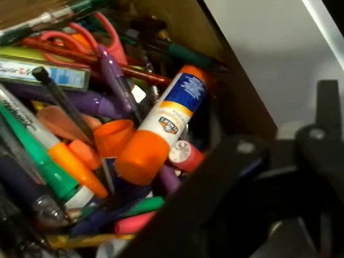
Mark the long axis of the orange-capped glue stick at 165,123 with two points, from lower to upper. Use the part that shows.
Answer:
128,181 and 200,69
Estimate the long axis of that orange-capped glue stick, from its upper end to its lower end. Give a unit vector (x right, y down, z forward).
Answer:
[-0.43, 0.73, -0.52]
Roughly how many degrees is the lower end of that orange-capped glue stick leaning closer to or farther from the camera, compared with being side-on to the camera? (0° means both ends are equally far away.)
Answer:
closer by 32 degrees
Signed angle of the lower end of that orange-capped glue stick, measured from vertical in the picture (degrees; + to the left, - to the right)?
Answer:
33
